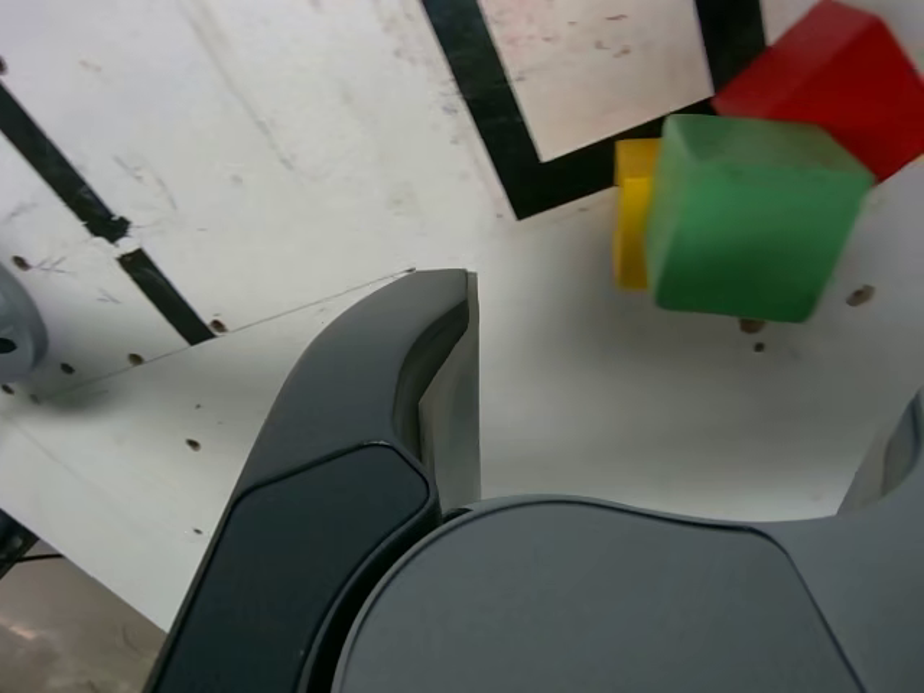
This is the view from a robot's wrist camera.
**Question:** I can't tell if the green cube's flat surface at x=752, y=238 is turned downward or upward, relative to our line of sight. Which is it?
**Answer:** Downward

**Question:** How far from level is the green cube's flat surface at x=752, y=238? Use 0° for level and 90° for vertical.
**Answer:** 3°

